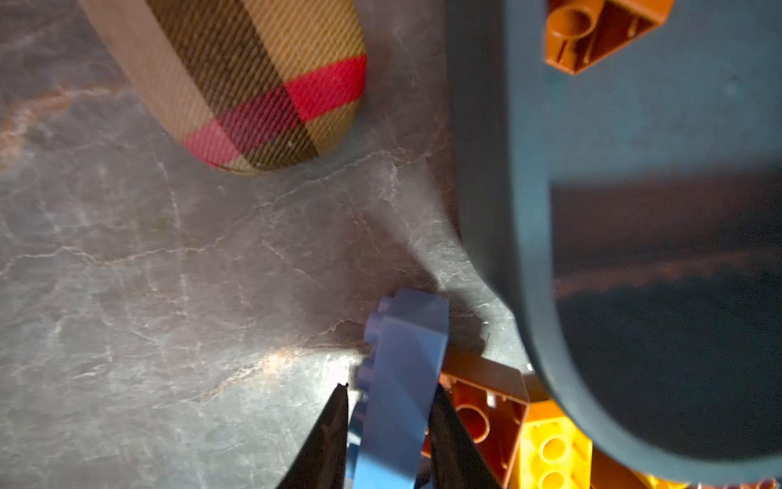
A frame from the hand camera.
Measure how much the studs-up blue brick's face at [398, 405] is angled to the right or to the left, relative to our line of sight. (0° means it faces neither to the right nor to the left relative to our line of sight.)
left by 5 deg

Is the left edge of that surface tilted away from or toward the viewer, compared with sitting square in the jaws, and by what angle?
away by 6 deg

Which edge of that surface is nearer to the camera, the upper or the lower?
upper

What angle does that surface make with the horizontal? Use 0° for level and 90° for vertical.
9 deg

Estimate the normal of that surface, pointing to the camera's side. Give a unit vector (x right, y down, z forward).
x=-0.09, y=0.14, z=-0.99

